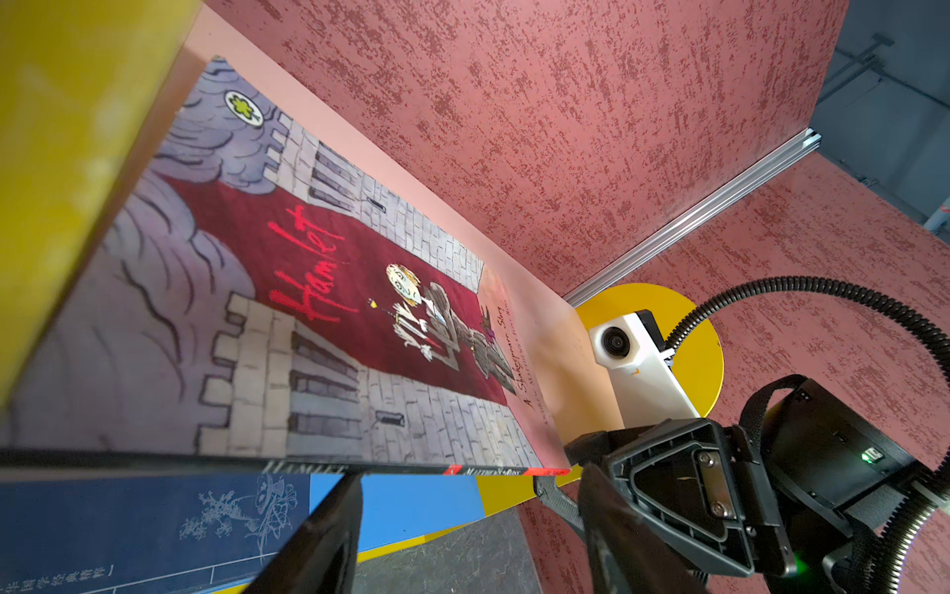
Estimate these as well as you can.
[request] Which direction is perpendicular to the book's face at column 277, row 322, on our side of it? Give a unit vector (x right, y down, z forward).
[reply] x=0.75, y=-0.53, z=-0.39
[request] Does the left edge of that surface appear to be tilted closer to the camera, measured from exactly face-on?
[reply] yes
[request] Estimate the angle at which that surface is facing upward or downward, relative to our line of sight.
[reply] up by 33 degrees
